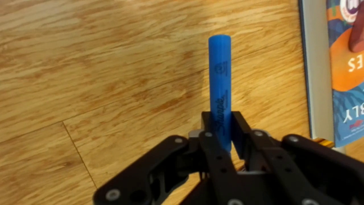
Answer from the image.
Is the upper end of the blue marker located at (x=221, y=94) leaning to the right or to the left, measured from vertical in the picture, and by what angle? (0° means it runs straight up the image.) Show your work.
Ends: upper (x=218, y=35); lower (x=223, y=152)
Result: 3° to the left
